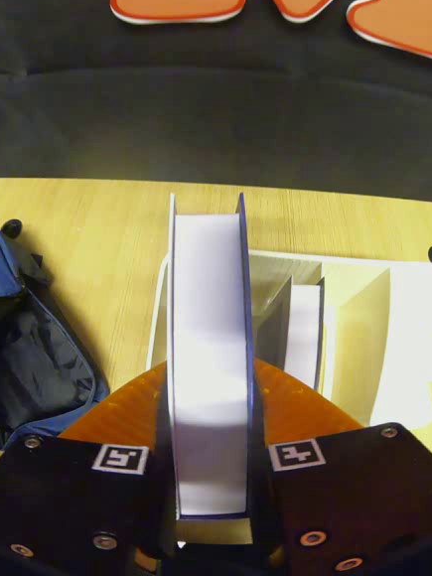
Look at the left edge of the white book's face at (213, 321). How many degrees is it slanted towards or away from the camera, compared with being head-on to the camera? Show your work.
Normal (right, down, forward): [0.02, -0.26, -0.97]
Result: 0°.
